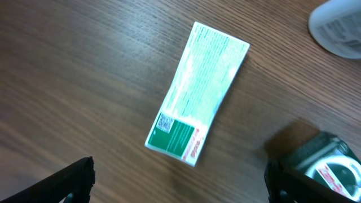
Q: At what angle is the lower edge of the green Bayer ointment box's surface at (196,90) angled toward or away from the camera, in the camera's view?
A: 0 deg.
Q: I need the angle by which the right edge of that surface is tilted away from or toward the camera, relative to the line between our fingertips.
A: Toward by 4 deg.
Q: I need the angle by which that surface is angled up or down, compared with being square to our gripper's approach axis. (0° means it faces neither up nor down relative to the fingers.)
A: Up by 23 deg.
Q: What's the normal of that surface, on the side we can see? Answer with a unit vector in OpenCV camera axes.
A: x=-0.07, y=0.06, z=-1.00
